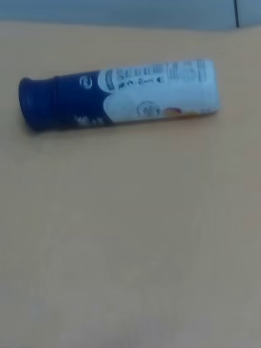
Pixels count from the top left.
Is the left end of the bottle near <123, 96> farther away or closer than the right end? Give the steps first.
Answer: Ends: left <21, 108>; right <217, 86>
Axis, right to left (right, down, forward): [-0.97, 0.15, 0.17]
Result: Farther away.
